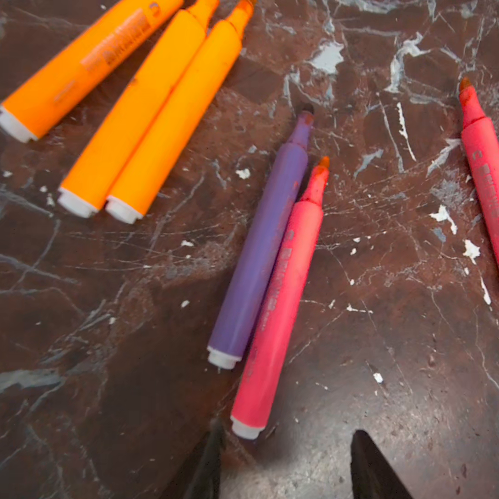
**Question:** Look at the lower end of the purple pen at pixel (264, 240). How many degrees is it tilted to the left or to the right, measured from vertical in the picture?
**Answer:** 19 degrees left

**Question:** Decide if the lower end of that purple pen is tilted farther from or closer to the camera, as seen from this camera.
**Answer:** Closer

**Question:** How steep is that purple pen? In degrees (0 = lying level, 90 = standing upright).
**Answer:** 0 degrees

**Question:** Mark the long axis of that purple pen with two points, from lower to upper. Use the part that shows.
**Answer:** (220, 368) and (310, 105)

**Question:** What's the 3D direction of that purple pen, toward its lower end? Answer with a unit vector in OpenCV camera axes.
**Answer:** [-0.35, 0.92, -0.20]

